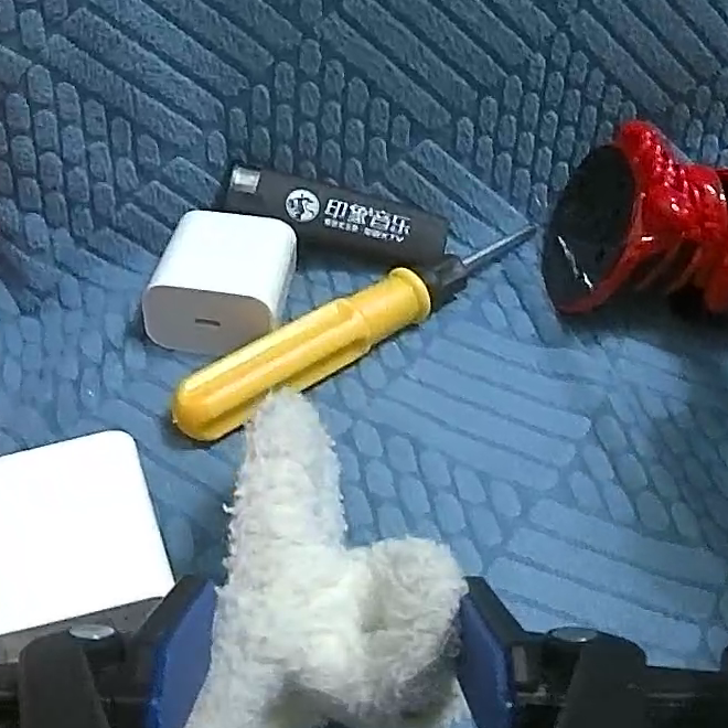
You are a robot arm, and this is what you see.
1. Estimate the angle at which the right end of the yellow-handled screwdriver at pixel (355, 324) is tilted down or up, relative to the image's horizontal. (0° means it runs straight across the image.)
27° up
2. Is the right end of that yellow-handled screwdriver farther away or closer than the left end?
Farther away
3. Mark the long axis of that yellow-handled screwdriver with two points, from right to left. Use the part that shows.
(538, 232) and (173, 420)
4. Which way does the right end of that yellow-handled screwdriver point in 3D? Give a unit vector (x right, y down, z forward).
x=0.72, y=-0.40, z=0.56
